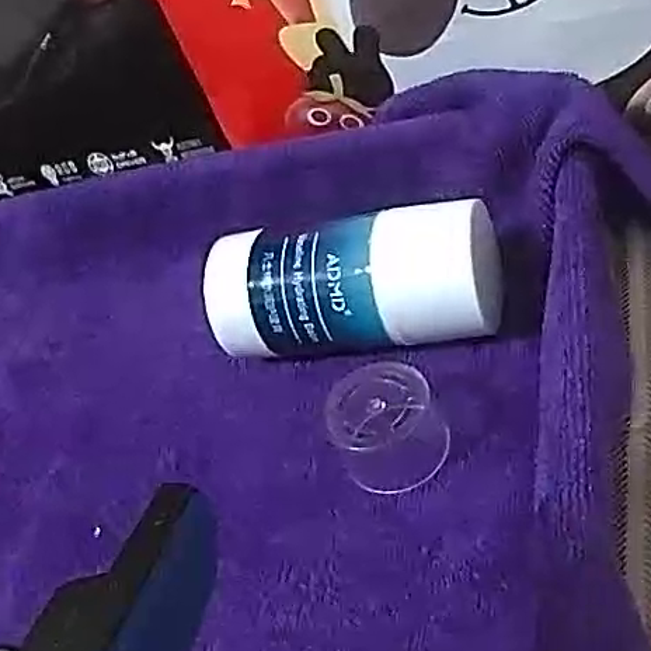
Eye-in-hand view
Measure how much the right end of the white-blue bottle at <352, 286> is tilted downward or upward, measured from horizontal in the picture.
7° upward.
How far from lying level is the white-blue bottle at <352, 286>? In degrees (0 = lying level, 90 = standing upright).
1°.
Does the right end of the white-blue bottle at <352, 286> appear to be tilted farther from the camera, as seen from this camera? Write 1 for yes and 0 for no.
0
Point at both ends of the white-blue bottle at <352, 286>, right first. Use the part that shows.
<502, 267> and <202, 306>
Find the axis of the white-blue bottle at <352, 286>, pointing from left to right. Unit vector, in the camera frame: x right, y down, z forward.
(0.92, -0.11, -0.38)
